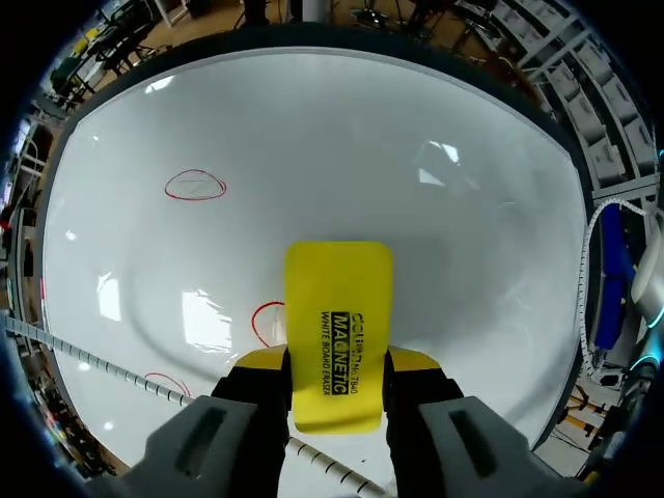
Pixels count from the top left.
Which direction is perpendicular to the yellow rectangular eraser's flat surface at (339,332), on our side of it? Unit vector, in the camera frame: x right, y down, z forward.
x=0.00, y=-0.06, z=-1.00
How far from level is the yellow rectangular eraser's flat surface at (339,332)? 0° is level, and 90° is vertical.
4 degrees
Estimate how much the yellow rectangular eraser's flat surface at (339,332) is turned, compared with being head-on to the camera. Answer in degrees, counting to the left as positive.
-2
